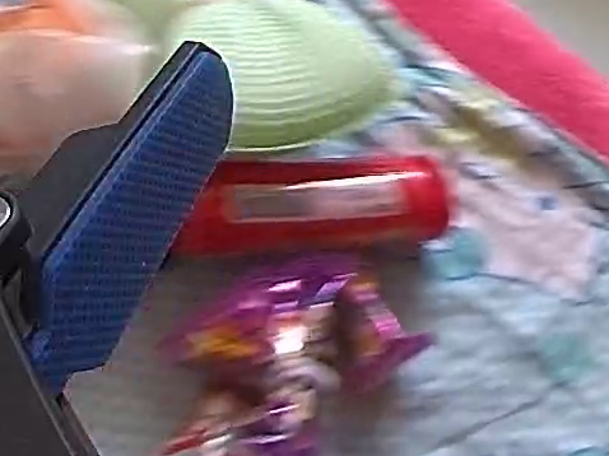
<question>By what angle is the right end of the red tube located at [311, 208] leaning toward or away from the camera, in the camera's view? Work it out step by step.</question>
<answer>Ends: right [453, 193]; left [169, 214]
Axis, left to right (right, down, forward): (0.93, -0.11, 0.36)
Result: 23 degrees away</answer>
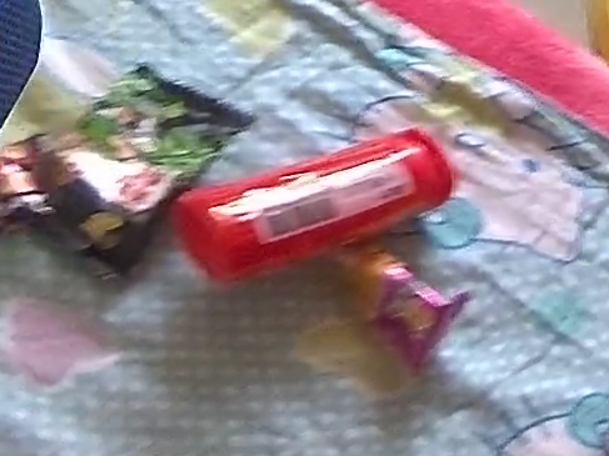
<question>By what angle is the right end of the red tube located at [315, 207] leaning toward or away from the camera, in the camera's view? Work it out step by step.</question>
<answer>Ends: right [445, 155]; left [183, 250]
Axis, left to right (right, down, forward): (0.82, -0.33, 0.47)
Result: 30 degrees away</answer>
